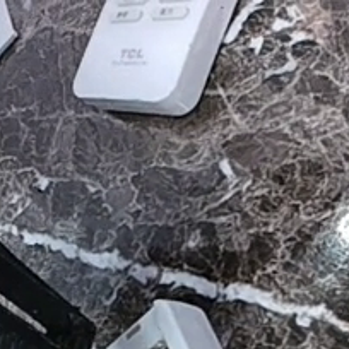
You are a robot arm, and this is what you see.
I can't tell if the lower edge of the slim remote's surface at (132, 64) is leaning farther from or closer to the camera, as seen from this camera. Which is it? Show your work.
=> Normal (right, down, forward): [-0.59, -0.32, -0.75]
Result: Closer to the camera
